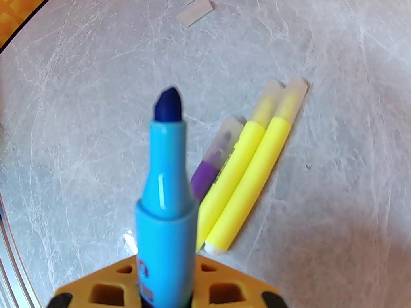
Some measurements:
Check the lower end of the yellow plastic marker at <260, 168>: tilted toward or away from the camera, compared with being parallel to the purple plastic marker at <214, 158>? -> Away.
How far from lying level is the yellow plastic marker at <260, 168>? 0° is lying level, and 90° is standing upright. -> 2 degrees.
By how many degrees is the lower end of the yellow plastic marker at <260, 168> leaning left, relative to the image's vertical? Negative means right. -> 27
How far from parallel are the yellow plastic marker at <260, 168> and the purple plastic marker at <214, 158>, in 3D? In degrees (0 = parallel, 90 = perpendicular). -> 10 degrees.
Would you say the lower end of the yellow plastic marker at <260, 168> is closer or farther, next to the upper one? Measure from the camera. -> Closer.
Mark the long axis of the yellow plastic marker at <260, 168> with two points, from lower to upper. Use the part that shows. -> <210, 253> and <300, 77>
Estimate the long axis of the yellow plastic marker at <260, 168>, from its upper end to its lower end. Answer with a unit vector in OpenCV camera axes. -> (-0.49, 0.85, -0.18)
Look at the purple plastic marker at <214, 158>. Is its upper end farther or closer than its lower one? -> Farther.
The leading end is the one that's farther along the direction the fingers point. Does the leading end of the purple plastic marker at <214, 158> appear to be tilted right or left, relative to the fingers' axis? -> Right.
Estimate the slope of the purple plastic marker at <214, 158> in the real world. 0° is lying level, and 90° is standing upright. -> 11 degrees.
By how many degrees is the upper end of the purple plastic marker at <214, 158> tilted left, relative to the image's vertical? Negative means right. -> -30
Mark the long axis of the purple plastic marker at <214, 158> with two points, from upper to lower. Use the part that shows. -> <236, 119> and <191, 197>
